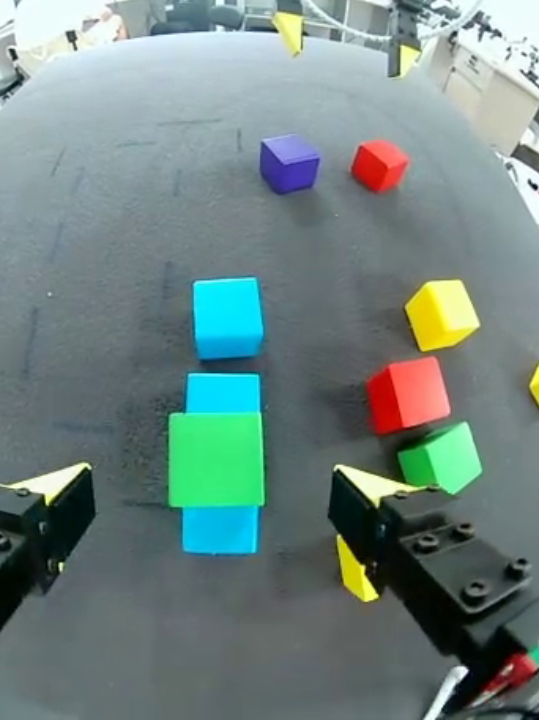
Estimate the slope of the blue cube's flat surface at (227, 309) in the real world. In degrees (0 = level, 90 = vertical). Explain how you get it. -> Normal (right, down, forward): (0.11, -0.28, -0.95)
Up: (0.13, -0.31, -0.94)
Result: 2°
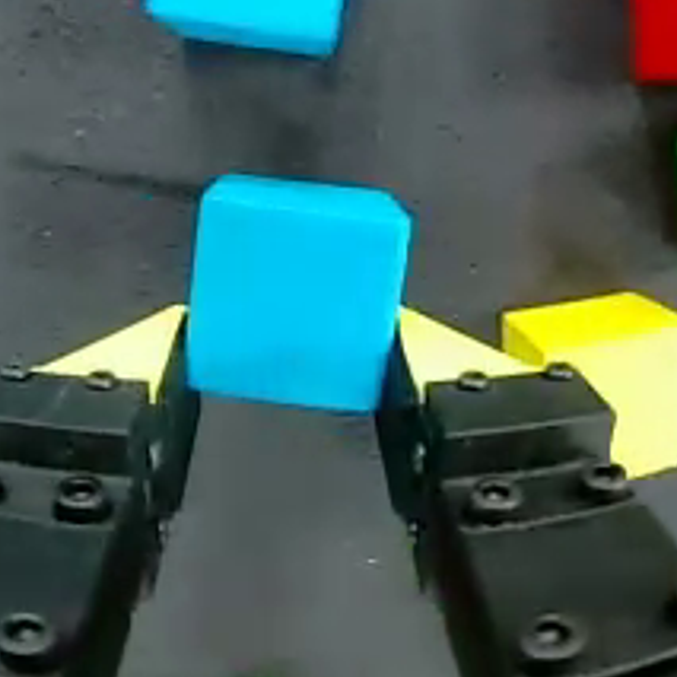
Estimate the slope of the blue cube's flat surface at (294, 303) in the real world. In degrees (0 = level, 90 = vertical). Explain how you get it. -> Normal (right, down, forward): (0.01, 0.40, -0.92)
Up: (0.02, 0.32, -0.95)
Result: 5°
